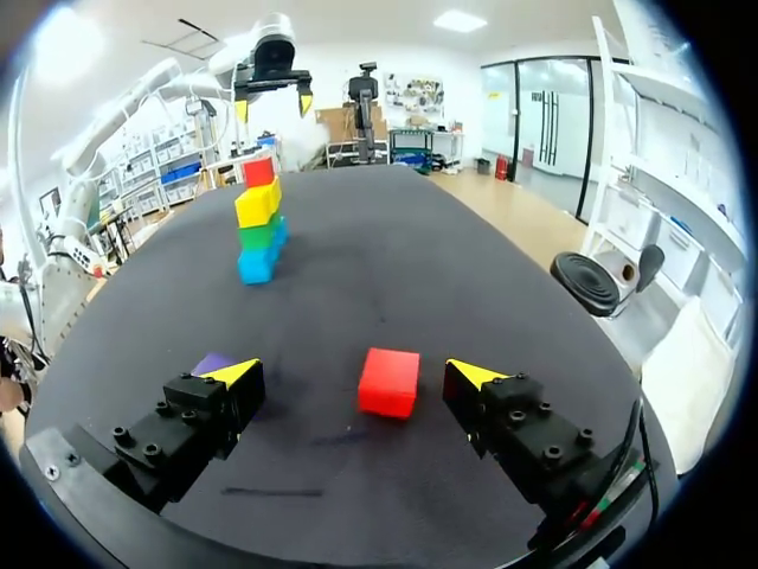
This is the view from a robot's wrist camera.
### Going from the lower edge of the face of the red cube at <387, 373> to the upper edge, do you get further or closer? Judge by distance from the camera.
further

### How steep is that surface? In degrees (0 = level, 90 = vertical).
3 degrees

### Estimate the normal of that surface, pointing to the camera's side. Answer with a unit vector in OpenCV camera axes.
[0.00, -0.77, -0.64]

